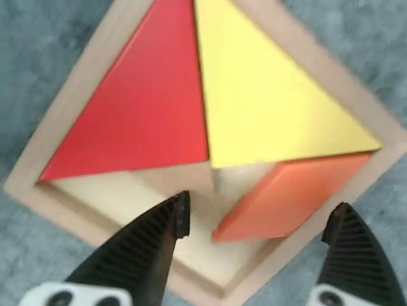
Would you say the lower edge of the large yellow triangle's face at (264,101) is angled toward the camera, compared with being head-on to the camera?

Nope

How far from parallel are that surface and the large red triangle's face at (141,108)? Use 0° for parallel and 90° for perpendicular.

2 degrees

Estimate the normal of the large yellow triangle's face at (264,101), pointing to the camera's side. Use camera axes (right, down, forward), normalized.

[0.03, 0.37, -0.93]

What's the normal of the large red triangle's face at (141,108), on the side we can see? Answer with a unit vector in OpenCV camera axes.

[0.00, 0.38, -0.92]

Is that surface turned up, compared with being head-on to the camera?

Nope

